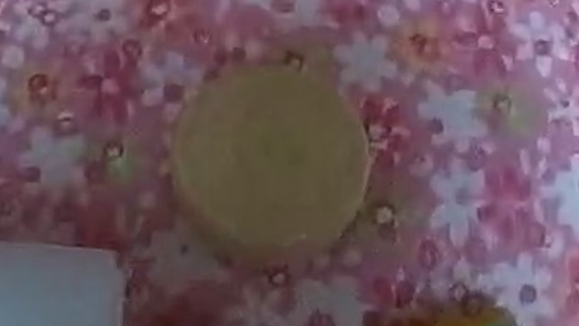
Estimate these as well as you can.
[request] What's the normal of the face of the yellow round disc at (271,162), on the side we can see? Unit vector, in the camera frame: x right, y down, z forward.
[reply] [0.09, -0.41, -0.91]
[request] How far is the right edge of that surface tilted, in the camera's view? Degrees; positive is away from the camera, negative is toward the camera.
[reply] 4
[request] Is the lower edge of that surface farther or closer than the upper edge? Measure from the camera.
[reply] Closer
